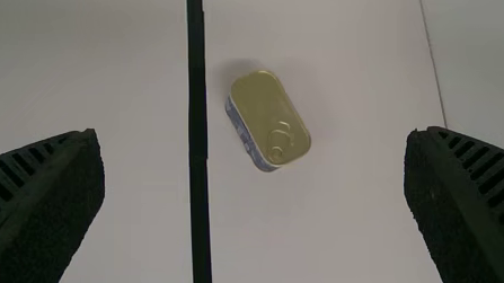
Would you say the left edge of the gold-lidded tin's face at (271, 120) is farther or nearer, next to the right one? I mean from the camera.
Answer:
Nearer.
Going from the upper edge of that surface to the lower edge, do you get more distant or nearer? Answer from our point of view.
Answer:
Nearer.
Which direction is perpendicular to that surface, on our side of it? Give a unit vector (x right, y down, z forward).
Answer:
x=0.16, y=-0.22, z=-0.96
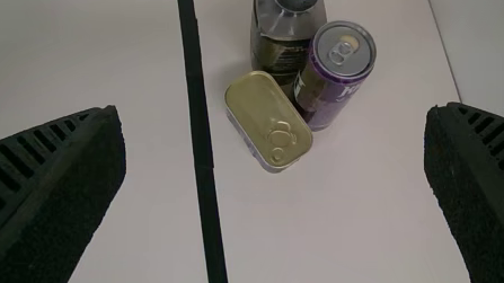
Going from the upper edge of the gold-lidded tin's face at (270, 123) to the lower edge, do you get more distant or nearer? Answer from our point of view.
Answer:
Nearer.
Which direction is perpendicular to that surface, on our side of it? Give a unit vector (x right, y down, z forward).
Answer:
x=0.01, y=-0.21, z=-0.98
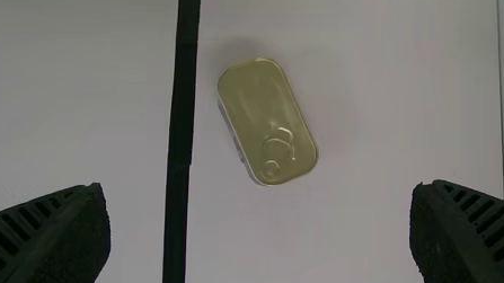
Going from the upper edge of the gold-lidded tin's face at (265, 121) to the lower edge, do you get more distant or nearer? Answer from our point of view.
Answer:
Nearer.
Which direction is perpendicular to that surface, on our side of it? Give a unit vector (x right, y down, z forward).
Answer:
x=0.06, y=-0.13, z=-0.99
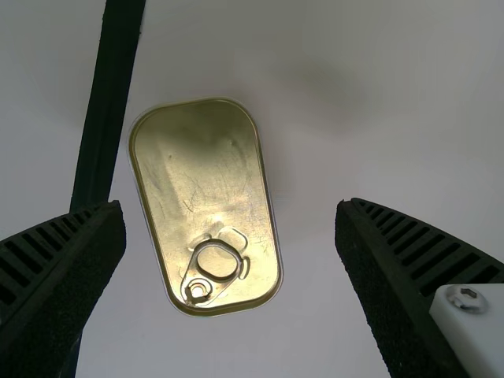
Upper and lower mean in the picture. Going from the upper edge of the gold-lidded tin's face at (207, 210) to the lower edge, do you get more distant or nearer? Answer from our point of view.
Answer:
More distant.
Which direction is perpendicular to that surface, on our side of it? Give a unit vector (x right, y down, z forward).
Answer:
x=0.05, y=0.26, z=-0.97
